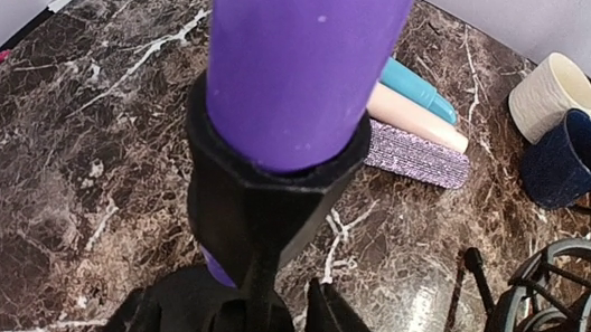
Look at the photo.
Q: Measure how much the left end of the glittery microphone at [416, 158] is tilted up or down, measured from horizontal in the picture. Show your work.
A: Ends: left [365, 140]; right [467, 176]
Result: 19° up.
